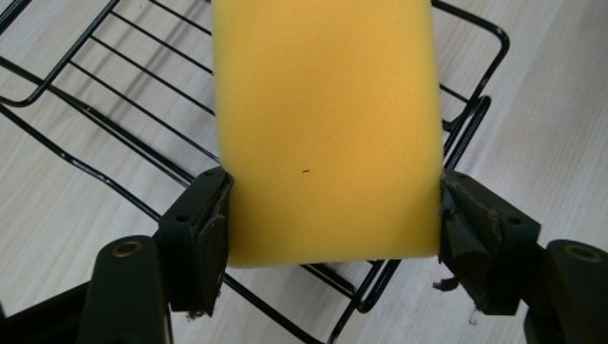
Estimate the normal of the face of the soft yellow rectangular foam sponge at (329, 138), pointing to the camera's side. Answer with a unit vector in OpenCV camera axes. [-0.05, 0.00, -1.00]
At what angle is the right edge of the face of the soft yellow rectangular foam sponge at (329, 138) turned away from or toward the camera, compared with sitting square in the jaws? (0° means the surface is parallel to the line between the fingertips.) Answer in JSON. {"direction": "toward", "degrees": 3}
